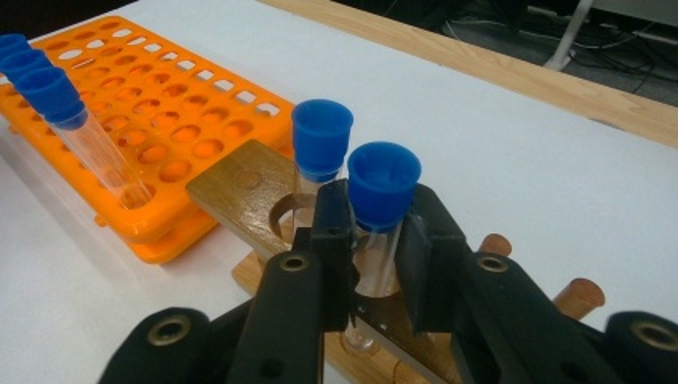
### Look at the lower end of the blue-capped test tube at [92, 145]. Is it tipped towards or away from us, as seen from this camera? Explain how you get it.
Ends: lower [142, 205]; upper [30, 72]
Axis, upper to lower (right, down, forward): [0.03, 0.60, 0.80]
Result: away

